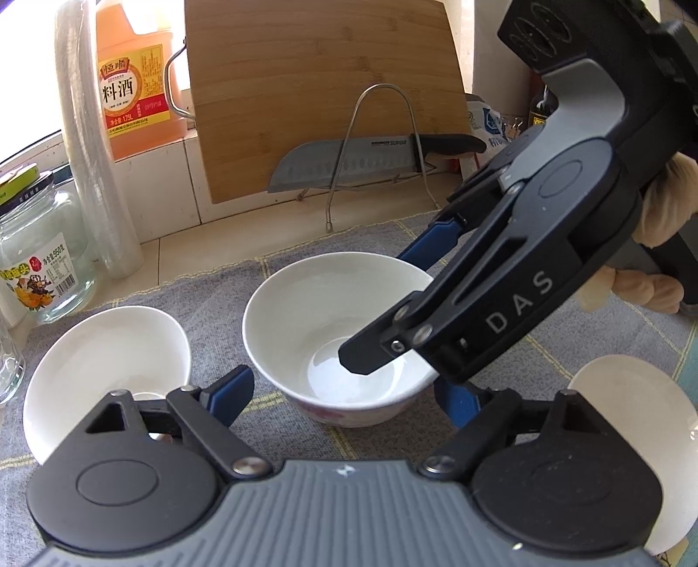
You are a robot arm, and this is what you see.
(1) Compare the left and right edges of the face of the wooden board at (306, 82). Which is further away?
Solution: The right edge.
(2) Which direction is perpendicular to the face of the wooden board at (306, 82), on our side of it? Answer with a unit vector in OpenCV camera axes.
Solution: [0.48, 0.24, -0.84]
